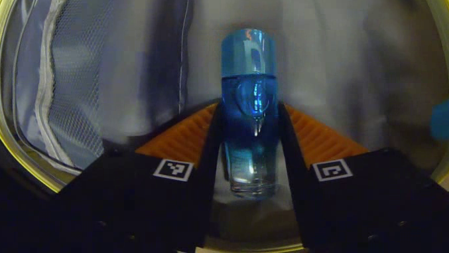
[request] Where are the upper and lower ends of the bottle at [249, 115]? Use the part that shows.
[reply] [248, 28] and [251, 199]
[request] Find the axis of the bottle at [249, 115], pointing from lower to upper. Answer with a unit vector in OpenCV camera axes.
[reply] x=0.00, y=-0.98, z=-0.18
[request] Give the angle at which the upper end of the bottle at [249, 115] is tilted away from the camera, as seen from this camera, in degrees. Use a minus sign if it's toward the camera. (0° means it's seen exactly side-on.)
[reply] -9
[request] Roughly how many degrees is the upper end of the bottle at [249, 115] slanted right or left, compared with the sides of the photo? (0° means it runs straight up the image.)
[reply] left by 1°
